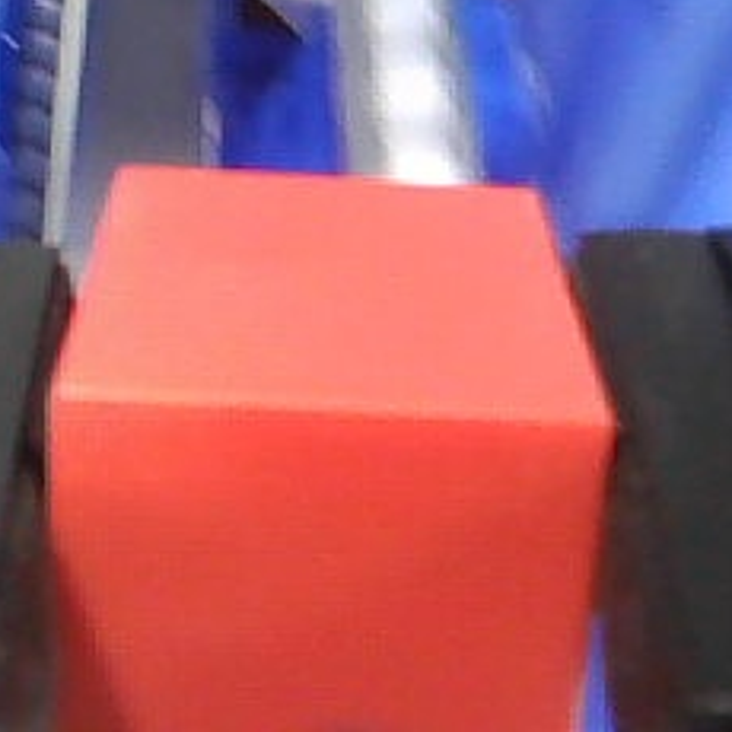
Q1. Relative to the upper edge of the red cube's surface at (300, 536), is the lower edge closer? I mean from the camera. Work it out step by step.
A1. Normal (right, down, forward): [0.06, 0.62, -0.78]
Result: no

